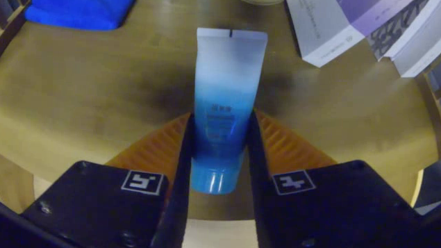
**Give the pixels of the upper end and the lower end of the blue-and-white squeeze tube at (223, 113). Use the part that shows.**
(233, 29) and (213, 194)

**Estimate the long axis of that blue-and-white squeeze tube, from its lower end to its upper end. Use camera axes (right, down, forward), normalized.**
[0.09, -0.89, -0.46]

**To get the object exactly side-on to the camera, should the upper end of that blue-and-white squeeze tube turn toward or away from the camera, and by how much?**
turn it 29 degrees away from the camera

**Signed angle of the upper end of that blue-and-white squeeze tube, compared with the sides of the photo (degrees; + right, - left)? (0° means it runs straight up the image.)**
7

